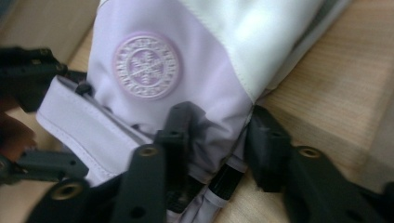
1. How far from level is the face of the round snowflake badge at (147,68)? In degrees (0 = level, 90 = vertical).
41°.
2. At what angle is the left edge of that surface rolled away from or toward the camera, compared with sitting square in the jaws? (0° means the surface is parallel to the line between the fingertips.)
6° away from the camera.
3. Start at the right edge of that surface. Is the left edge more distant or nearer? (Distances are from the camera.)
More distant.
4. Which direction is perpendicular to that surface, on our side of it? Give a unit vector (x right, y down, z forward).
[-0.09, 0.25, -0.96]
